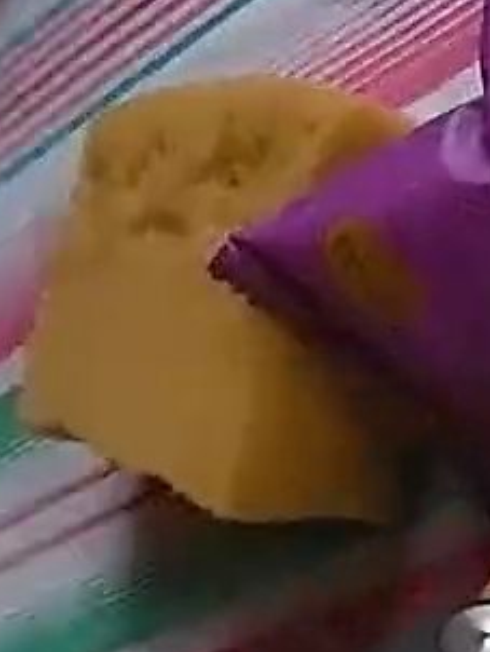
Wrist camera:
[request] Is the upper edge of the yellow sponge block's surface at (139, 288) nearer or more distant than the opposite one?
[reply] more distant
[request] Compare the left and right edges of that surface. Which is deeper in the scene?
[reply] left
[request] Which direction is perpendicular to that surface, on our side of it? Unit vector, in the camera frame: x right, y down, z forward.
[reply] [-0.78, -0.30, -0.55]
